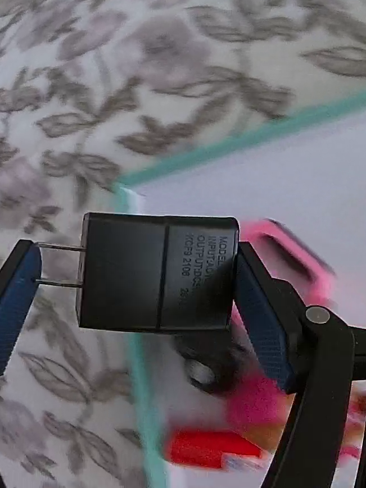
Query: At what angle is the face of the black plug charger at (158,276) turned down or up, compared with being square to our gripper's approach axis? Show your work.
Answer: Normal (right, down, forward): x=0.27, y=0.05, z=-0.96
Fingers: x=-0.14, y=-0.50, z=0.86
Result: up by 27°
